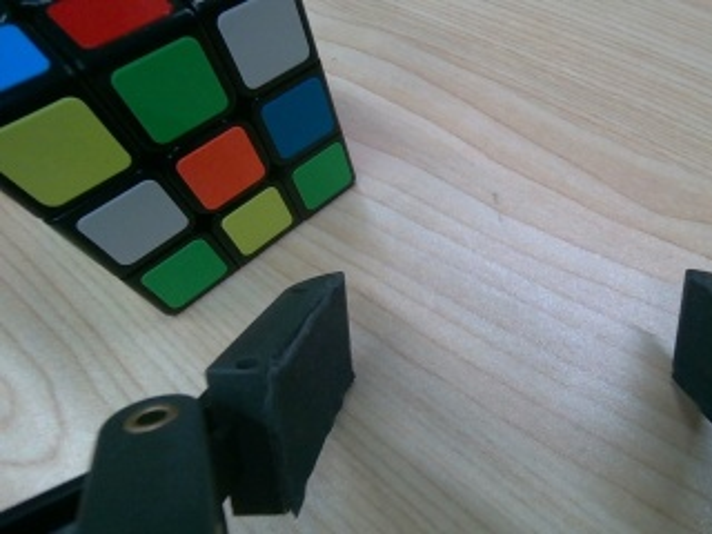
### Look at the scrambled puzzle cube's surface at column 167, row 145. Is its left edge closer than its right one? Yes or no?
Yes.

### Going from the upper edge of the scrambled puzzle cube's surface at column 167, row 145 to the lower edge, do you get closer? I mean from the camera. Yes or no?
No.

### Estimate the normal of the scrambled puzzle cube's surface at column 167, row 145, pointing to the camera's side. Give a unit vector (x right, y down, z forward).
x=0.58, y=0.53, z=-0.62

